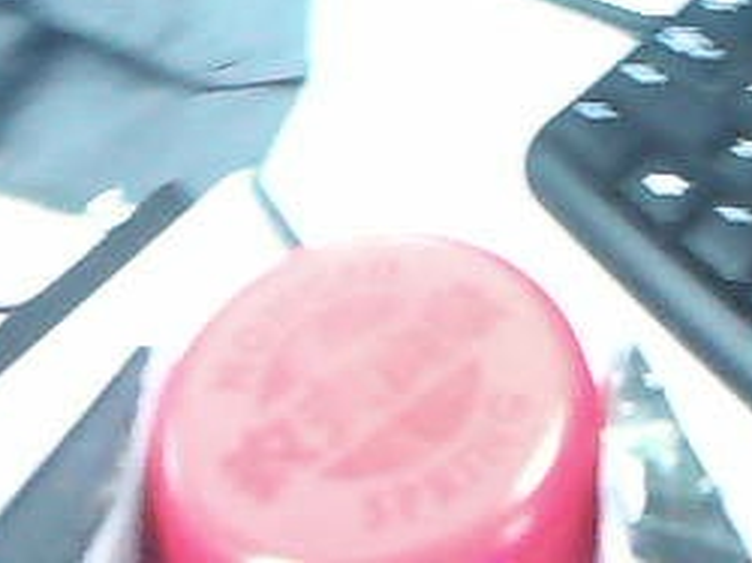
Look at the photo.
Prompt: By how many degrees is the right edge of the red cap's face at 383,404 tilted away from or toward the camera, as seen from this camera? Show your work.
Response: Normal (right, down, forward): x=-0.06, y=-0.66, z=-0.75
Result: Toward the camera by 4 deg

